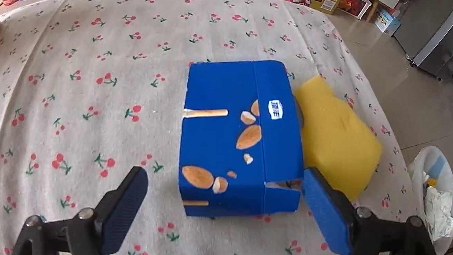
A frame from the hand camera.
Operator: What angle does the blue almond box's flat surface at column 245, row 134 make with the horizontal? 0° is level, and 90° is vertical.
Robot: 15 degrees
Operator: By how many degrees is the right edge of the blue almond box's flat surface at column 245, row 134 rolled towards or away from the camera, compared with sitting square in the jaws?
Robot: towards by 5 degrees
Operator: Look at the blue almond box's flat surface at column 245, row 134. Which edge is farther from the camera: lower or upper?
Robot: upper
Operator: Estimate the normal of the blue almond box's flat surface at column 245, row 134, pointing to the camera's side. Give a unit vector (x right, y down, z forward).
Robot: (-0.07, -0.45, -0.89)
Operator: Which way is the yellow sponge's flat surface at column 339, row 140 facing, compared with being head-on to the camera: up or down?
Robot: up
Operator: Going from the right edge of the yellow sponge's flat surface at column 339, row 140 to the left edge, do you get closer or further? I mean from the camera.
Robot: closer
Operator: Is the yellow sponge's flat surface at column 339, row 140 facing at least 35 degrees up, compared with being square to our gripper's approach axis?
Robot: yes
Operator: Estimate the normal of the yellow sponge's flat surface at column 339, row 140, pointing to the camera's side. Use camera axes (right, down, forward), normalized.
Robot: (0.18, -0.41, -0.89)
